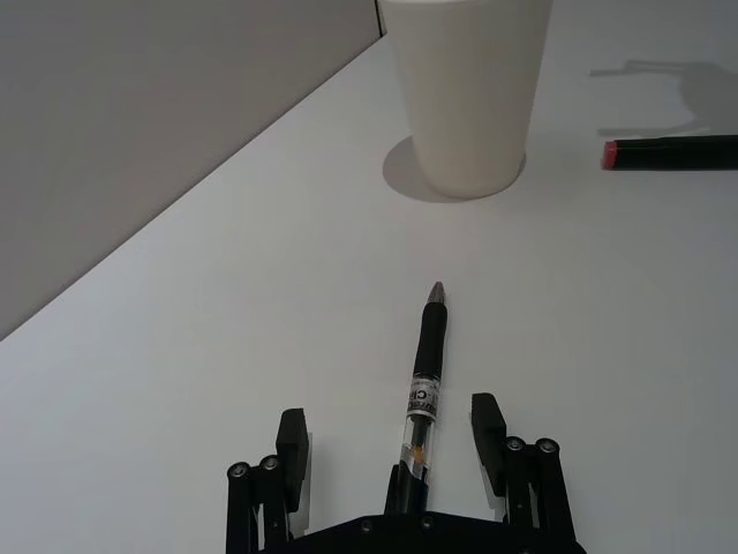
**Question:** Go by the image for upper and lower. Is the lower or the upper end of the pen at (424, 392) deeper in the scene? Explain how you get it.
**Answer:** Ends: upper (439, 282); lower (408, 514)
Axis, lower to upper (right, down, forward): [0.20, -0.78, 0.60]
Result: Upper

